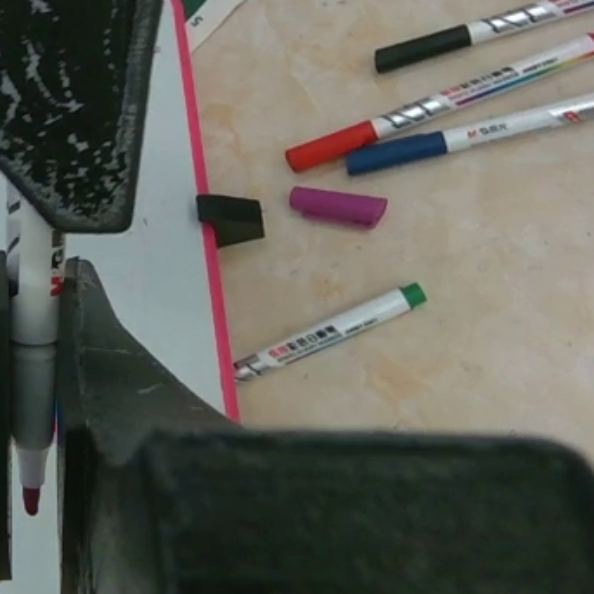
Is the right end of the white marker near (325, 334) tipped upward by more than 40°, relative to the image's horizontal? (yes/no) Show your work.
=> Ends: right (422, 291); left (233, 375)
Result: no
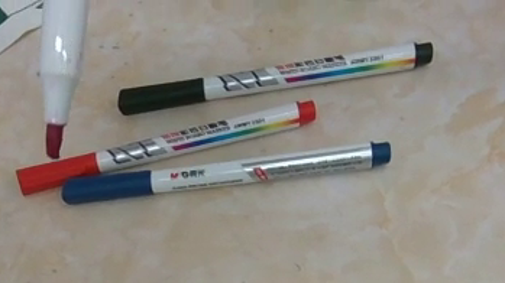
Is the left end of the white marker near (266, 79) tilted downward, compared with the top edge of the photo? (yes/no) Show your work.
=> Ends: left (117, 102); right (433, 53)
Result: yes
